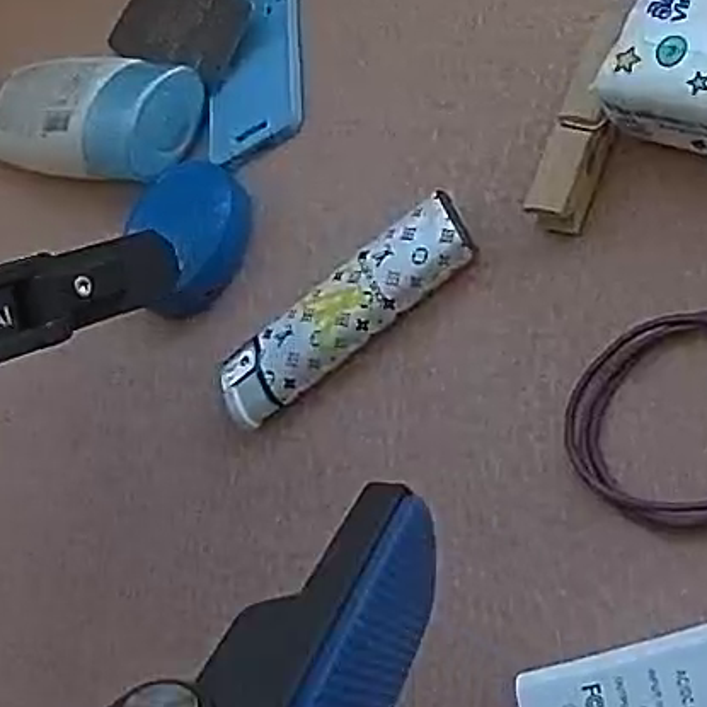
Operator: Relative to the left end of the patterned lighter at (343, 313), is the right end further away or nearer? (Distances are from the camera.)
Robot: Nearer.
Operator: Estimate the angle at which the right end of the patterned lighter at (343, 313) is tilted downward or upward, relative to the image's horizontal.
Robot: Up by 40°.
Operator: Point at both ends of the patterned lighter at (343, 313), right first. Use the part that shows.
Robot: (462, 216) and (227, 411)
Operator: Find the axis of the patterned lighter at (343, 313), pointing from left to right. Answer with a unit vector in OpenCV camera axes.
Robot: x=0.74, y=-0.60, z=-0.31
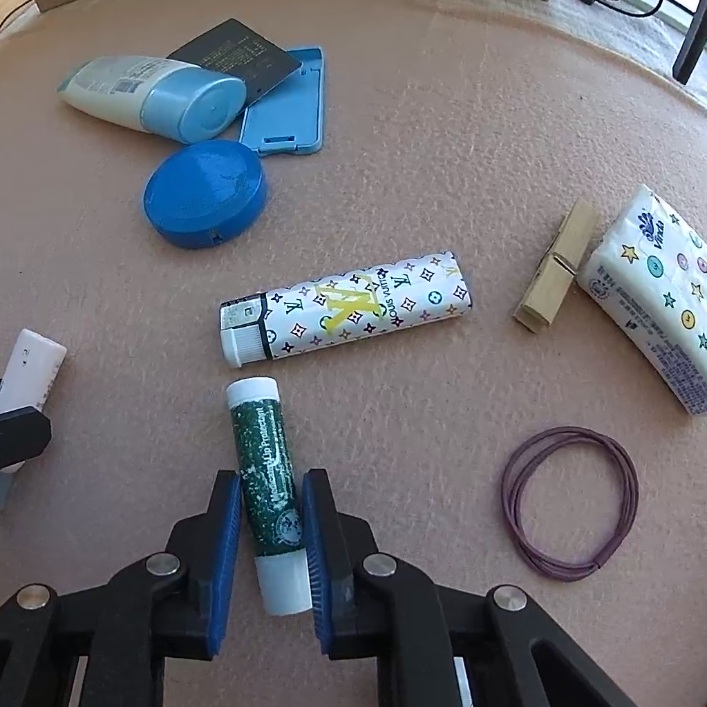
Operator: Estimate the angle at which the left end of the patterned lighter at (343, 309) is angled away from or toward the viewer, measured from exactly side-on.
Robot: Toward by 4°.
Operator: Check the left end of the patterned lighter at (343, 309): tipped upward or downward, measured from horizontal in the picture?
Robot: Down.
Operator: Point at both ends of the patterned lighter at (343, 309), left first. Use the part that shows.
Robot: (219, 341) and (468, 279)
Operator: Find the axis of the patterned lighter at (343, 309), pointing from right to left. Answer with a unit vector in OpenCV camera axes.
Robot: x=-0.97, y=0.24, z=-0.06
